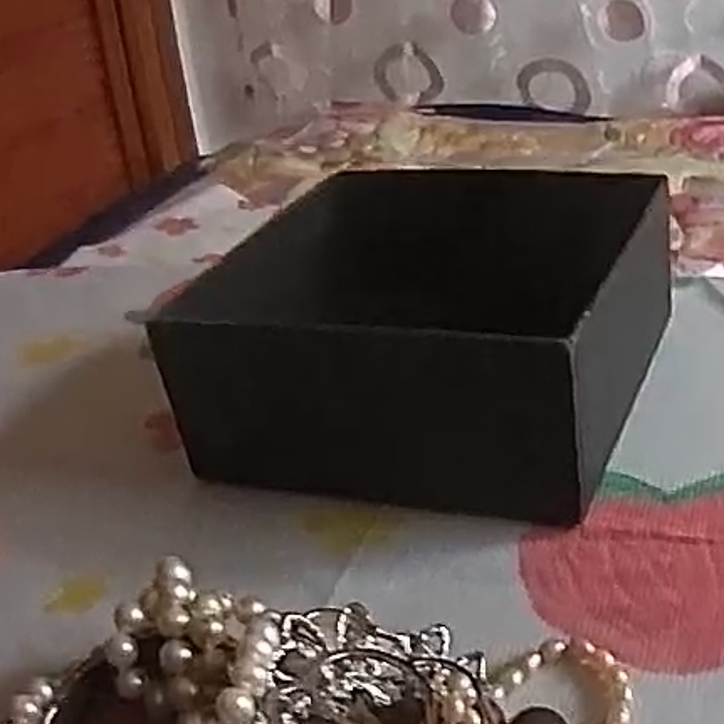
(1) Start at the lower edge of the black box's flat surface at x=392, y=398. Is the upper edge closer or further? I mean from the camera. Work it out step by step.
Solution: Normal (right, down, forward): x=-0.41, y=0.49, z=-0.77
Result: Closer.
